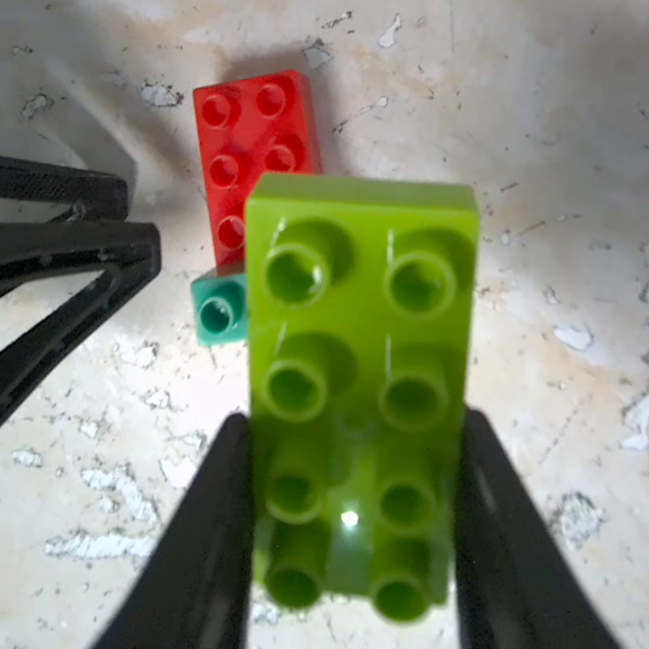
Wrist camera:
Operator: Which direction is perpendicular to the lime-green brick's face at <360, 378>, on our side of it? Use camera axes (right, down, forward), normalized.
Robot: x=-0.10, y=0.49, z=-0.86
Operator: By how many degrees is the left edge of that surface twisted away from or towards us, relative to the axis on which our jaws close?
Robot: Away by 5 degrees.
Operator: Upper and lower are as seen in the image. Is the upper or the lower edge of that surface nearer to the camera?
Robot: Upper.
